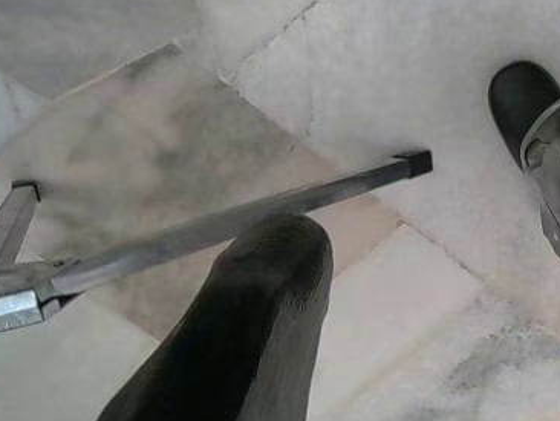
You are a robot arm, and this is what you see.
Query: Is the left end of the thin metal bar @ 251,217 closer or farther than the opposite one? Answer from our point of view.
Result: closer
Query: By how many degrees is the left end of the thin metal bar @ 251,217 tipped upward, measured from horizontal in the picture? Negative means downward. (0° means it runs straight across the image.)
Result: -18
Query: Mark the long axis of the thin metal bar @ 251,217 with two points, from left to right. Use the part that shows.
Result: 37,286 and 431,158
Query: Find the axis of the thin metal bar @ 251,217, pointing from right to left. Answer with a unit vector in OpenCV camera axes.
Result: (-0.78, 0.27, -0.56)
